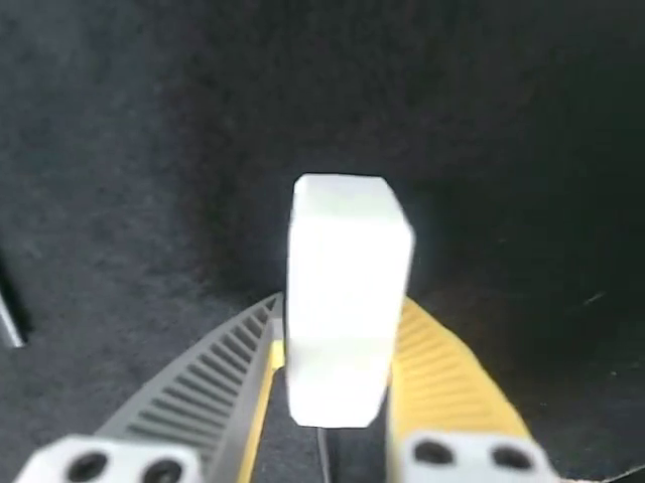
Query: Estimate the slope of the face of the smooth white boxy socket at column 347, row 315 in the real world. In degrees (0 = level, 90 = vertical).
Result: 2 degrees
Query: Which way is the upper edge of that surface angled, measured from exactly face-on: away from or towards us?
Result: towards us
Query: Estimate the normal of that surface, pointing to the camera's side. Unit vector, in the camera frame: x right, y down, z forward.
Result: (0.01, 0.52, -0.86)
